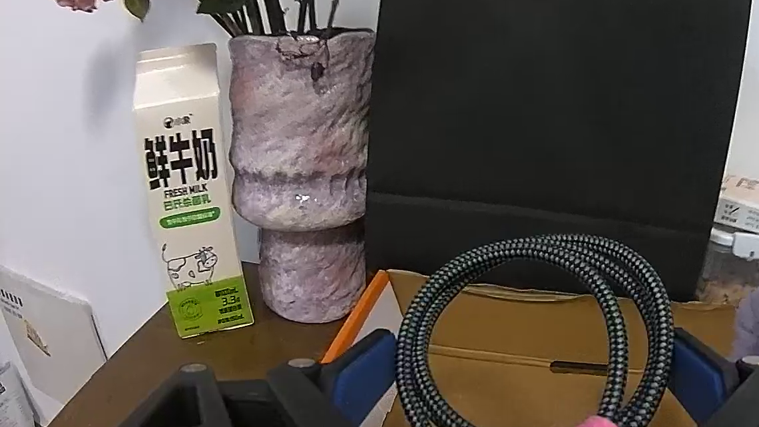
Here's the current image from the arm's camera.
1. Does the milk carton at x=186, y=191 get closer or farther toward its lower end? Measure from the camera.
farther
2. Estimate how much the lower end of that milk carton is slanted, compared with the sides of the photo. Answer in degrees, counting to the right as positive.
7
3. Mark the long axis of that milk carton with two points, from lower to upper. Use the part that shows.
x=213, y=332 and x=177, y=47
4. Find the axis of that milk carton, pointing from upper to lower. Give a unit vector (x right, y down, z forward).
[0.03, 0.94, 0.34]
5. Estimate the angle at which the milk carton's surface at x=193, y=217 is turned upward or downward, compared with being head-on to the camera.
downward by 20 deg
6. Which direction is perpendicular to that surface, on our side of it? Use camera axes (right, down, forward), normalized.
[0.34, 0.33, -0.88]
